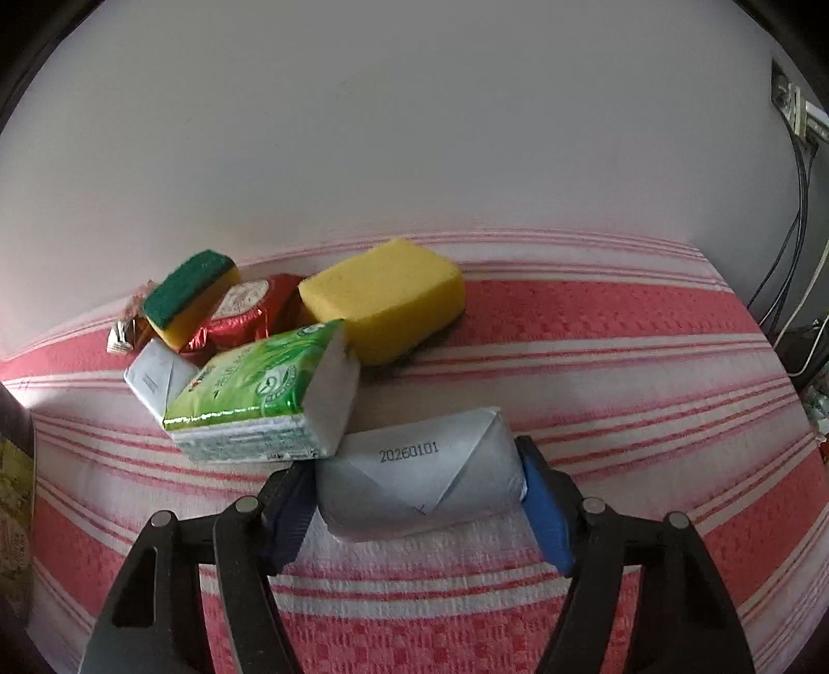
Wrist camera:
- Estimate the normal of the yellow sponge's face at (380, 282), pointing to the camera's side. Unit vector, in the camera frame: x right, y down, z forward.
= x=-0.03, y=-0.66, z=-0.75
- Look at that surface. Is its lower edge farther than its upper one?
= No
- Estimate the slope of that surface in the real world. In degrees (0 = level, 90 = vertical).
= 2°
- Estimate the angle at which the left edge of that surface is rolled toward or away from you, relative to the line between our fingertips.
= 1° away from me
